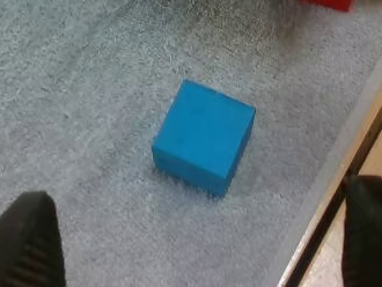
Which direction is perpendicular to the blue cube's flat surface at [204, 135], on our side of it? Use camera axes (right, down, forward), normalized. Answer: [-0.03, -0.28, -0.96]
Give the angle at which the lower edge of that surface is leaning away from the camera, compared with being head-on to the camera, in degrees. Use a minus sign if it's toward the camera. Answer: -17
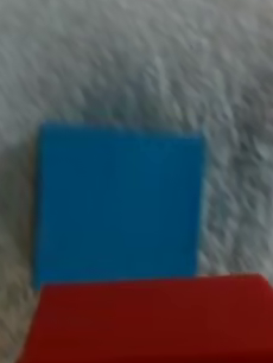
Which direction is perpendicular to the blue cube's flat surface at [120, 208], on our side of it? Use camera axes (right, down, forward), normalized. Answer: [0.16, 0.01, -0.99]
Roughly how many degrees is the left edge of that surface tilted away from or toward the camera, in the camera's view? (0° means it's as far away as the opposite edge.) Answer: Toward by 8°
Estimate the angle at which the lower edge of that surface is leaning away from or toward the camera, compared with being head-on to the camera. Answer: Away by 3°
